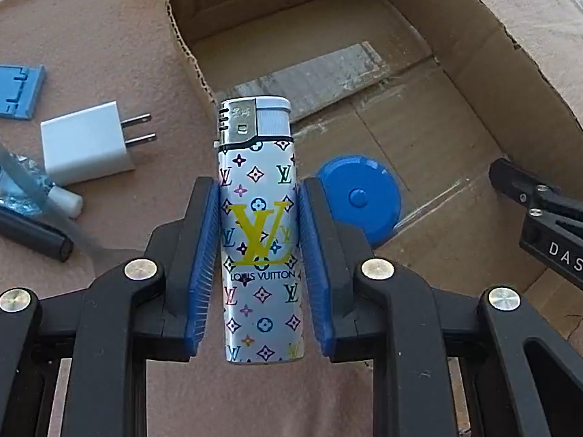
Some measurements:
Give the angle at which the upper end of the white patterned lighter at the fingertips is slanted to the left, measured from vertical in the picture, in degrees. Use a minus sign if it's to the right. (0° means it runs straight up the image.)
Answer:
3
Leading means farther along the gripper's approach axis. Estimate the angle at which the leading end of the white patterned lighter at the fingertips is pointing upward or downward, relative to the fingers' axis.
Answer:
Upward by 57 degrees
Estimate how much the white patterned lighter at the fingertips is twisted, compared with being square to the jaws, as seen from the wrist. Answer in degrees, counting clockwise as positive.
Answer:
-4
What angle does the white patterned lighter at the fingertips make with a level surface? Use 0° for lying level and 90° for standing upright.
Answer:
15 degrees
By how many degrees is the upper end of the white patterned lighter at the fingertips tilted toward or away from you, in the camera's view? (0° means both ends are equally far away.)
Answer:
Toward me by 3 degrees
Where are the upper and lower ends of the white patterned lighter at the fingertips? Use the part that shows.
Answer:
x=252, y=96 and x=266, y=363
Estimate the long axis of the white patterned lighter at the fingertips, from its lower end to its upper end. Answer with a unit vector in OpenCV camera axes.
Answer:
[-0.06, -1.00, -0.02]
